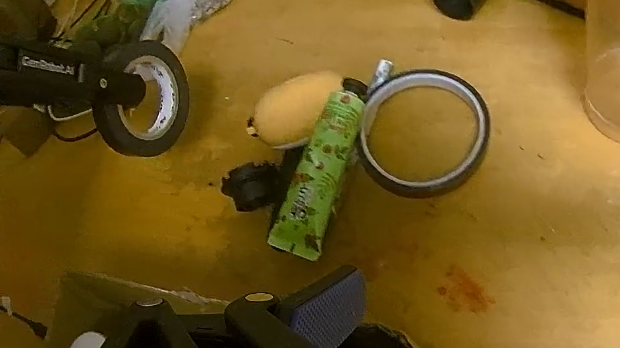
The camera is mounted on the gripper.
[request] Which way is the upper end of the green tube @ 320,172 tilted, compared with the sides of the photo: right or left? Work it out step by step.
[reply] Ends: upper 349,90; lower 294,254
Result: right
